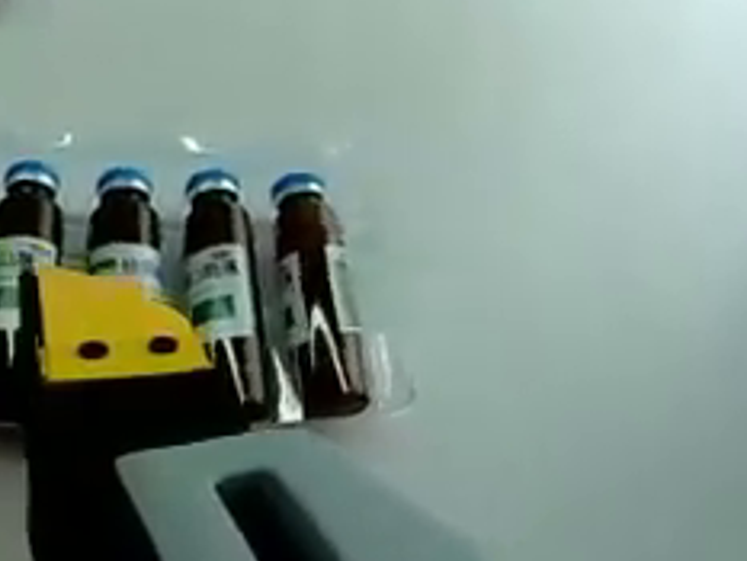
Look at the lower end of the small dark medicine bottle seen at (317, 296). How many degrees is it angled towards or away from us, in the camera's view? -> Towards by 23 deg.
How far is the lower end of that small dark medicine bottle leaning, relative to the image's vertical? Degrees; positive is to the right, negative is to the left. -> 9
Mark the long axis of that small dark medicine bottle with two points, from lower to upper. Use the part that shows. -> (333, 419) and (294, 172)
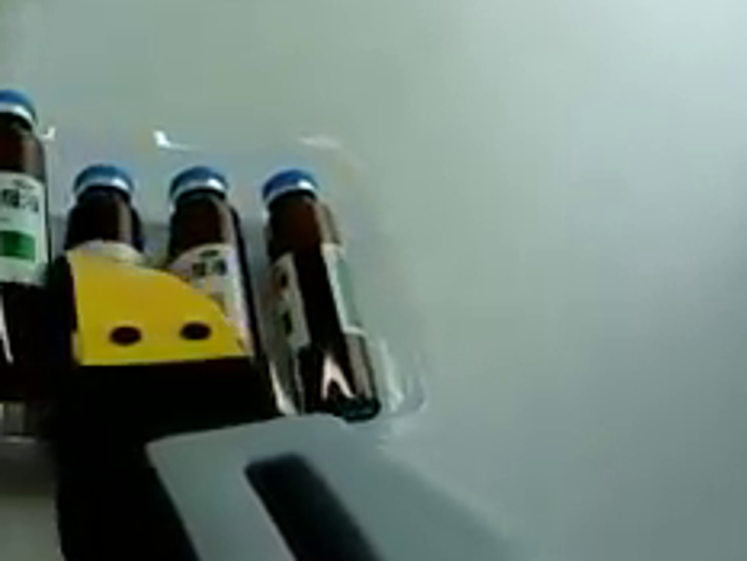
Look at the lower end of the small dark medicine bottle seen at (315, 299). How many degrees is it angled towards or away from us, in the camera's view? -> Towards by 27 deg.
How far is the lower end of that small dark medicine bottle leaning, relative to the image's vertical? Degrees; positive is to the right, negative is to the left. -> 13
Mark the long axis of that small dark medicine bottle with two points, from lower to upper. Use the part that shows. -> (342, 426) and (282, 171)
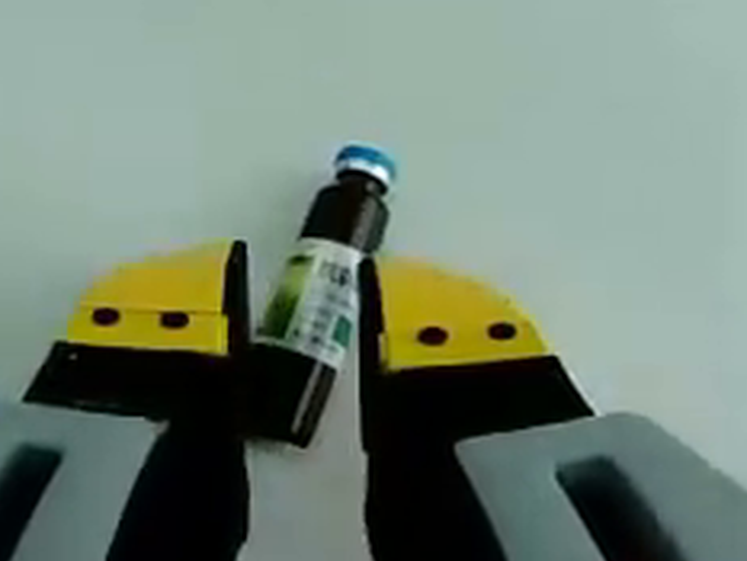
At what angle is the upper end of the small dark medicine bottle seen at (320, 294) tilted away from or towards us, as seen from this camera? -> Away by 17 deg.
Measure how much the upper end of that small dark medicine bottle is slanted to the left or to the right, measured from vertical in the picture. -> Right by 19 deg.
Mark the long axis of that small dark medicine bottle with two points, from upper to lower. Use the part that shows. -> (368, 146) and (268, 438)
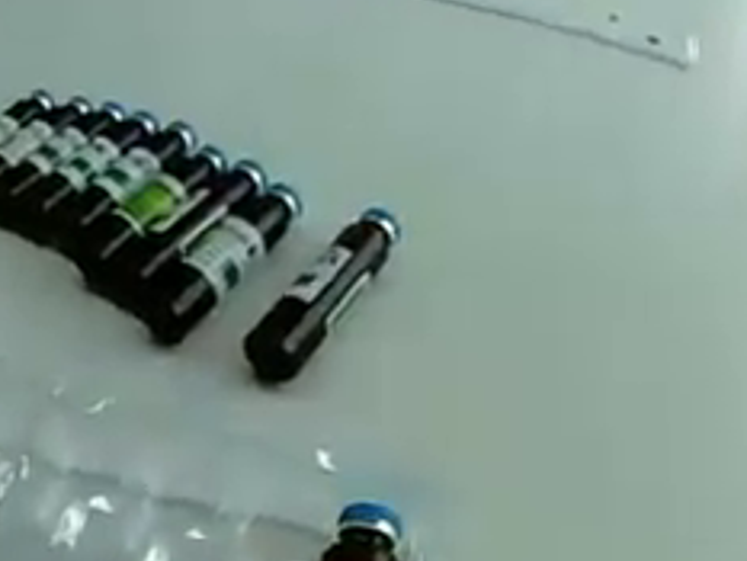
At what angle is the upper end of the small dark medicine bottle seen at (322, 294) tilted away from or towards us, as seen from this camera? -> Away by 34 deg.
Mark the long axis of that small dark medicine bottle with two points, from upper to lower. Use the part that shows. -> (391, 214) and (254, 374)
